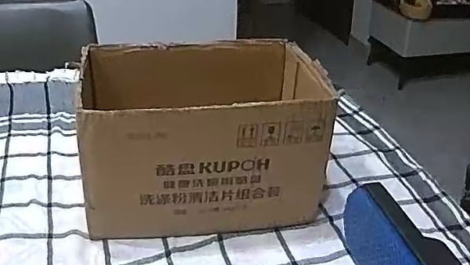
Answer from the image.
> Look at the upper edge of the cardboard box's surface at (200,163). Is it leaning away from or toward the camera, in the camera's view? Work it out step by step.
Normal (right, down, forward): x=0.20, y=0.54, z=-0.82
Result: Toward the camera
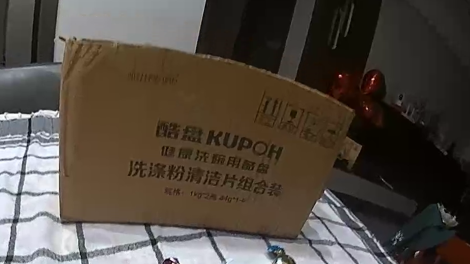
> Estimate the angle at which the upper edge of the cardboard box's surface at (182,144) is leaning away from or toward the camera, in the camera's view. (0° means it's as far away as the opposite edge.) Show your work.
Normal (right, down, forward): x=0.33, y=0.34, z=-0.88
Result: 22 deg toward the camera
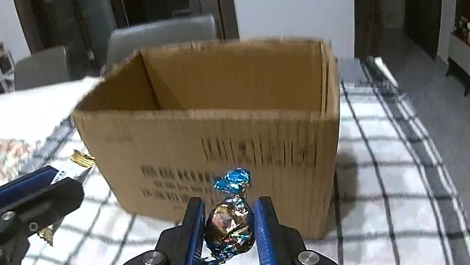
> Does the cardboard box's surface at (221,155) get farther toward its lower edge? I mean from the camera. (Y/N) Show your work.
Normal (right, down, forward): x=-0.24, y=0.62, z=-0.74
Result: Y
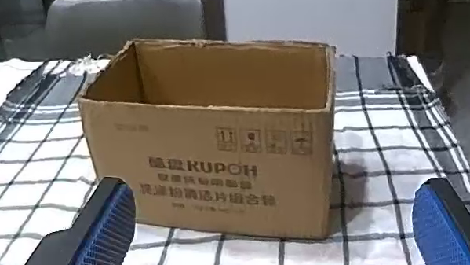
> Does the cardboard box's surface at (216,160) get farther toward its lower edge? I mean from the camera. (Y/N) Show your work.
Normal (right, down, forward): x=-0.21, y=0.55, z=-0.81
Result: Y
